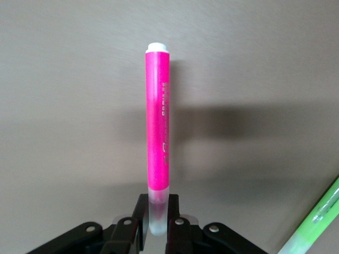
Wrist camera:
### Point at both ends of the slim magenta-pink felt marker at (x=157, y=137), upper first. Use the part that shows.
(x=155, y=42) and (x=159, y=234)

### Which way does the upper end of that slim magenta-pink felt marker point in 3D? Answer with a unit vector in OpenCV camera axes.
x=-0.01, y=-0.97, z=-0.23

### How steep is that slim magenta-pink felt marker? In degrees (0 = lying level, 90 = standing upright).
2°

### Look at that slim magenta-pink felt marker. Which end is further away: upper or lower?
lower

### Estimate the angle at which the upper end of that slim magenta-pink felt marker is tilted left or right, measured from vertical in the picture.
left by 1°

